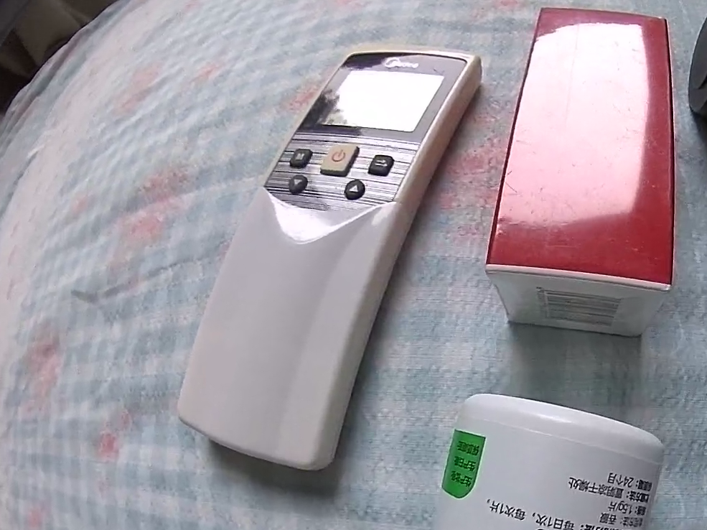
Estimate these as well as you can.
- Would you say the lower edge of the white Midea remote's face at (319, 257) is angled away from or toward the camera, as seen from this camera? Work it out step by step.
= Normal (right, down, forward): [-0.37, -0.37, -0.85]
Result: toward
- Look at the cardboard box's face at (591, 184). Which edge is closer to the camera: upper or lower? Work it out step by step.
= Normal (right, down, forward): [-0.41, -0.41, -0.81]
Result: lower
